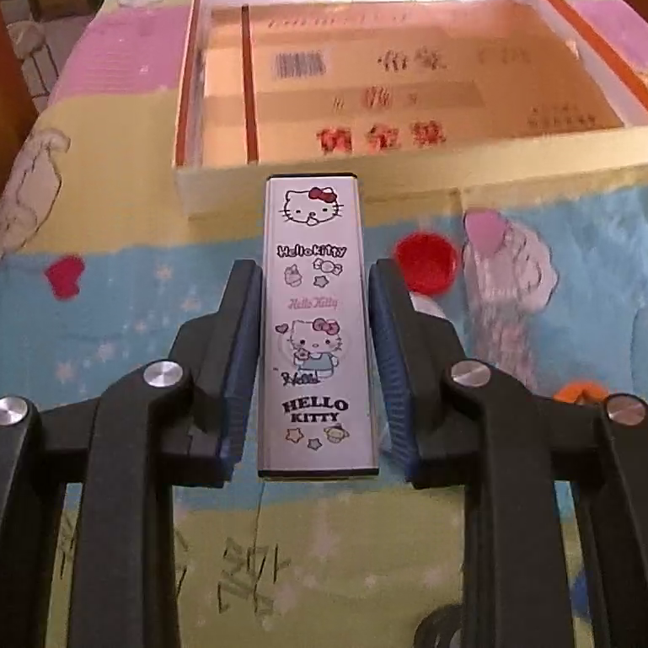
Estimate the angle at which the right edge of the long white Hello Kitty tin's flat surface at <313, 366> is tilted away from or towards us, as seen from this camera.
towards by 3 degrees
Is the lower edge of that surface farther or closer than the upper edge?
closer
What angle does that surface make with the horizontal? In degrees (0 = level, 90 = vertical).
10 degrees
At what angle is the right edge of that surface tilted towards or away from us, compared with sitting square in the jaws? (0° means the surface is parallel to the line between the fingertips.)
towards by 3 degrees
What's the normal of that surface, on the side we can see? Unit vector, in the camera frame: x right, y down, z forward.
(-0.03, -0.32, -0.95)
